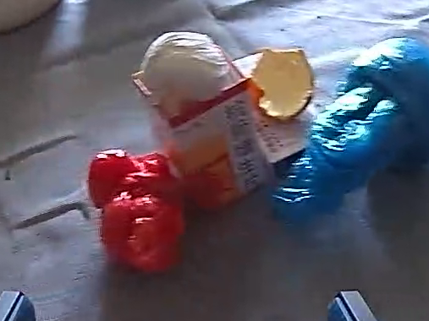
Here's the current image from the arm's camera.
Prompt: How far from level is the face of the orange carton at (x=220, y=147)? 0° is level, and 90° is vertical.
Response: 89 deg

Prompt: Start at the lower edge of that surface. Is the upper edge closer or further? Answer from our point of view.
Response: Closer

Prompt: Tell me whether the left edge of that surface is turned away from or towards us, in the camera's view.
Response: Towards us

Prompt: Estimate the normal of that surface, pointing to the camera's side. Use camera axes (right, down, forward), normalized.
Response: x=0.46, y=0.57, z=-0.68

